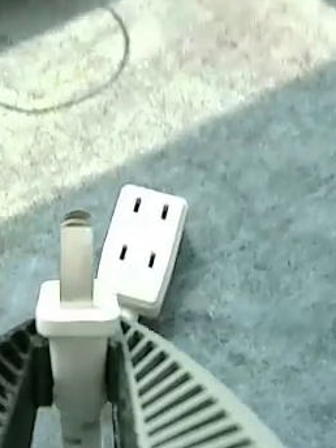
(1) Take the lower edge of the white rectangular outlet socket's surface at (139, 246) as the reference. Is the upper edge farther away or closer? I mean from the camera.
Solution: Farther away
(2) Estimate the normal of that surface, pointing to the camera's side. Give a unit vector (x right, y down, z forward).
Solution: [-0.01, -0.39, -0.92]
